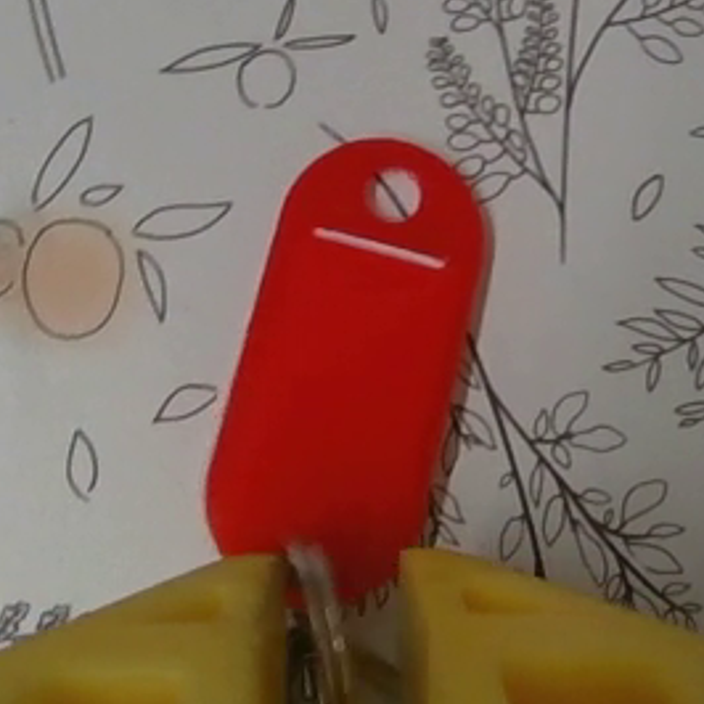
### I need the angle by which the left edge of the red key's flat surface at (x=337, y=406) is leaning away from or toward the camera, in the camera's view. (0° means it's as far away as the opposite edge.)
3 degrees away from the camera

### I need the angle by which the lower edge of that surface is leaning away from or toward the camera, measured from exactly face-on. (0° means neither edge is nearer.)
0 degrees

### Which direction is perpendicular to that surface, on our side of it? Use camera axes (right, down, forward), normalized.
[-0.04, -0.06, -1.00]

